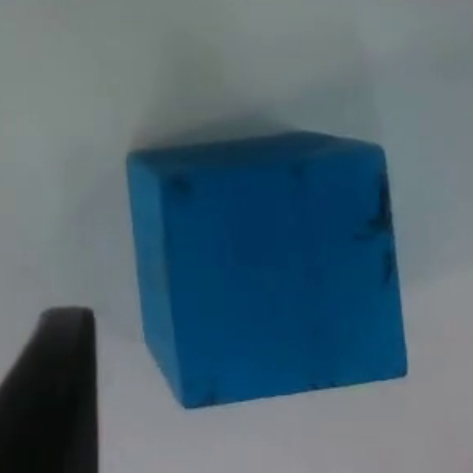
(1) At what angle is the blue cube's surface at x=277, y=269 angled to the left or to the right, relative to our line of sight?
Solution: 15° to the right
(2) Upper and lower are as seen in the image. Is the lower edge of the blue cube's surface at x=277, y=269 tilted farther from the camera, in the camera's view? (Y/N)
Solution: Y
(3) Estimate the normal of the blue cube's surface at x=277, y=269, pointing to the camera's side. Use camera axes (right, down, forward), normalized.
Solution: (0.21, 0.13, -0.97)
